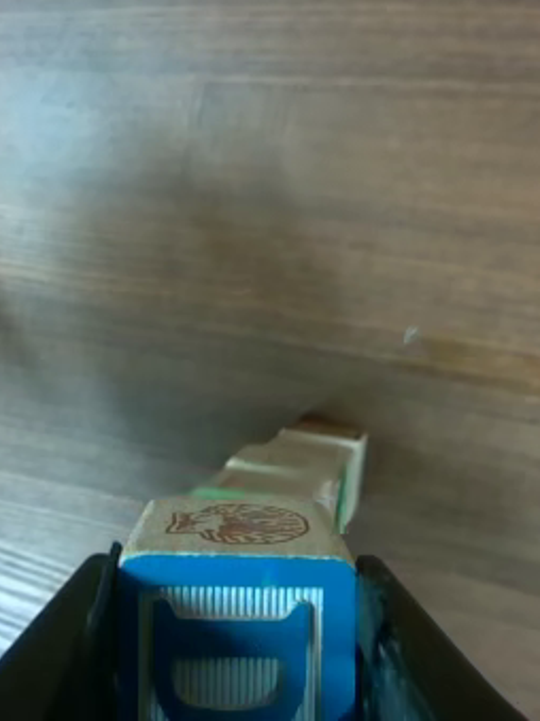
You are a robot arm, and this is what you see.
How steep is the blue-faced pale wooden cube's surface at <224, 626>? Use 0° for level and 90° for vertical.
12°
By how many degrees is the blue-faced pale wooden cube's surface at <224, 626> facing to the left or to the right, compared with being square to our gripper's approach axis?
4° left
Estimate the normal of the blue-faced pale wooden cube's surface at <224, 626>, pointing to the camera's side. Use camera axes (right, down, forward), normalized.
[-0.02, 0.04, -1.00]
